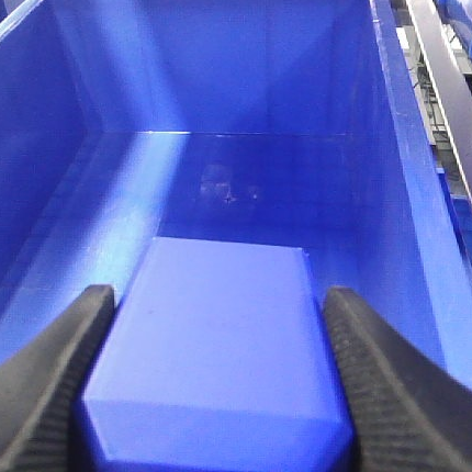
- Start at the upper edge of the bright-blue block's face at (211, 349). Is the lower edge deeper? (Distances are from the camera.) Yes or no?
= no
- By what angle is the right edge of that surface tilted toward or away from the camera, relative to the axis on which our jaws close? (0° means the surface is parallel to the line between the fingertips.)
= away by 1 deg
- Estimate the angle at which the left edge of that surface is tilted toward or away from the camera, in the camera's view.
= toward by 4 deg
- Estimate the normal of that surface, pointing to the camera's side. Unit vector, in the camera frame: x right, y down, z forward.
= [0.06, -0.87, -0.50]
